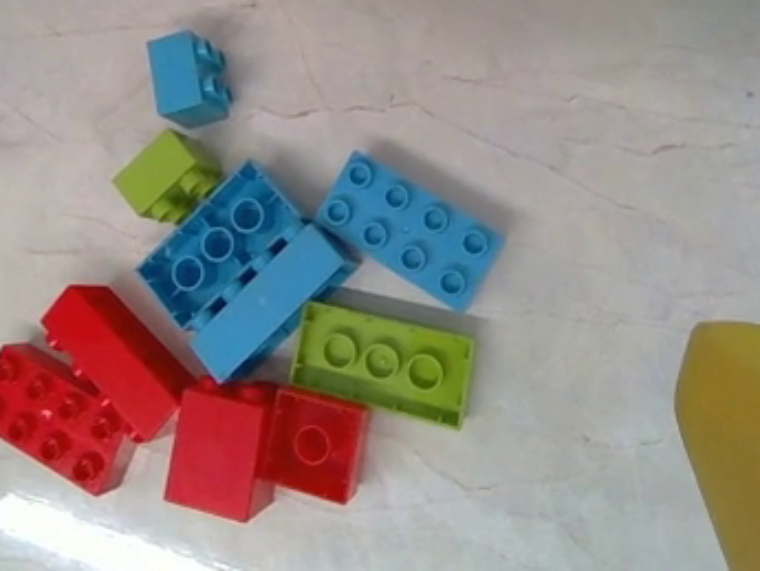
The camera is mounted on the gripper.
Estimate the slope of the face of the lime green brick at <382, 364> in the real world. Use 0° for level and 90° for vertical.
1 degree.
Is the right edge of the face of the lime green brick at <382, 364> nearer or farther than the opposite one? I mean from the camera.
Nearer.
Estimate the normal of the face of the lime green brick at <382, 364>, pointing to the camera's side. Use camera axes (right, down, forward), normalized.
(-0.16, -0.01, -0.99)
